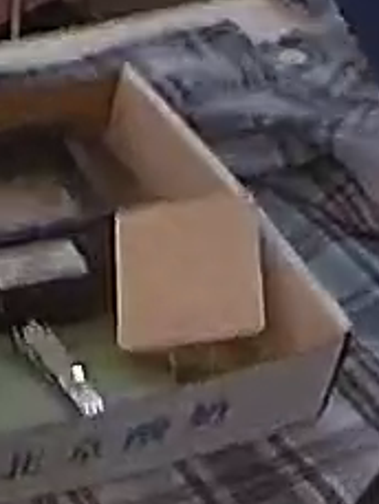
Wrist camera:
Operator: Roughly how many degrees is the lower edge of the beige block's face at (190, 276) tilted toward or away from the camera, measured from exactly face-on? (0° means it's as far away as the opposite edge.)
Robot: Toward by 3°
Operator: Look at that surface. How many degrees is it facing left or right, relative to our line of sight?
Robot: Left by 3°
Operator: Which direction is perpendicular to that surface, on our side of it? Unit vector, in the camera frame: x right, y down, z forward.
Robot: [-0.05, -0.07, -1.00]
